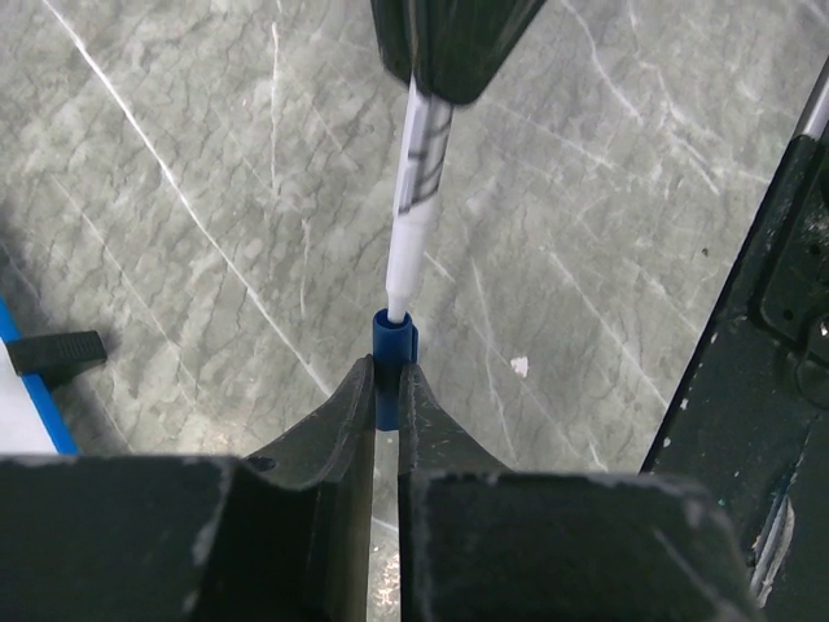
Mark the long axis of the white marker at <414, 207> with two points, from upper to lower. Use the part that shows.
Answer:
<438, 82> and <392, 322>
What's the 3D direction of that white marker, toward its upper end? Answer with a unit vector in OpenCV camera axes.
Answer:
(0.17, -0.80, -0.57)
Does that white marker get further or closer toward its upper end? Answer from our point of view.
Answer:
Closer
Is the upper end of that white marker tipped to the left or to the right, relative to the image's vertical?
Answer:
Right
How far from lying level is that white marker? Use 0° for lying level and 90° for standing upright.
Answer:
48 degrees
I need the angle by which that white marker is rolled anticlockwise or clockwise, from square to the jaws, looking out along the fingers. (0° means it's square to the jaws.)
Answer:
Clockwise by 10 degrees
